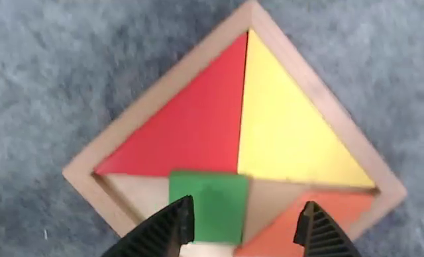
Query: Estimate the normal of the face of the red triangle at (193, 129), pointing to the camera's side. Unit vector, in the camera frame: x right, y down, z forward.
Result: (0.00, -0.02, -1.00)
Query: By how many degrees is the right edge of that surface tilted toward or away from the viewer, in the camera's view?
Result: 4° toward.
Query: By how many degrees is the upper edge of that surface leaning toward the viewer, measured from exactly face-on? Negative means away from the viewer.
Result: -1
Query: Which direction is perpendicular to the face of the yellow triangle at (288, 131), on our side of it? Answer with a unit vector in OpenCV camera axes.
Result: (-0.01, -0.01, -1.00)
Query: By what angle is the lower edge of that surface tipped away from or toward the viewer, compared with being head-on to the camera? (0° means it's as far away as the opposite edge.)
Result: 0°.
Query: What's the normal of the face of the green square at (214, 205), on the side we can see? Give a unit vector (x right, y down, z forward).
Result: (-0.03, 0.03, -1.00)
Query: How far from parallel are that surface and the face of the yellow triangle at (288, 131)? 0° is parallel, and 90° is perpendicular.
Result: 2°.
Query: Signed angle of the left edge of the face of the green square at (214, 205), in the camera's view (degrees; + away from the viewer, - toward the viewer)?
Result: 1
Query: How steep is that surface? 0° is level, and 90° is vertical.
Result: 3°.
